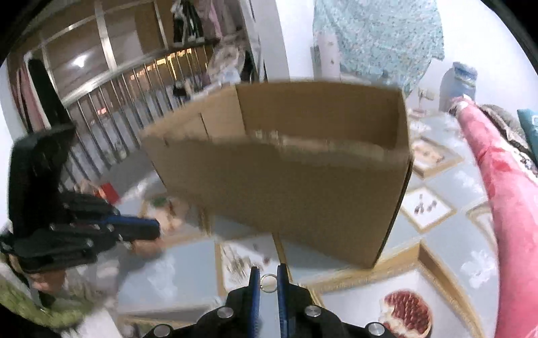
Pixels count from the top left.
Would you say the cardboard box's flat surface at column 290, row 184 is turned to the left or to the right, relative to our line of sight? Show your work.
Normal (right, down, forward): x=-0.50, y=0.56, z=-0.66
Result: left
